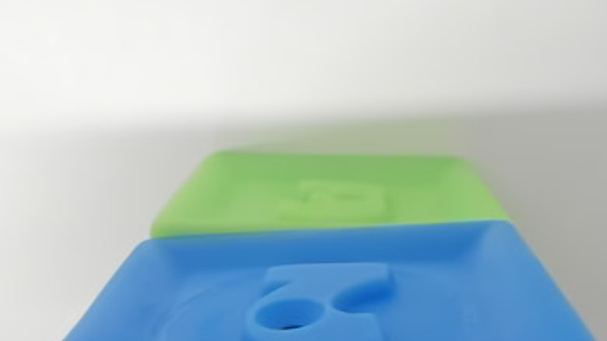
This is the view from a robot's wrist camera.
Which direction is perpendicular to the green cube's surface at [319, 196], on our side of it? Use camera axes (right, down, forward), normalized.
(0.02, -0.97, -0.23)
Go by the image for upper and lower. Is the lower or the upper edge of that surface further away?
Upper
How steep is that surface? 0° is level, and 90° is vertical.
88 degrees
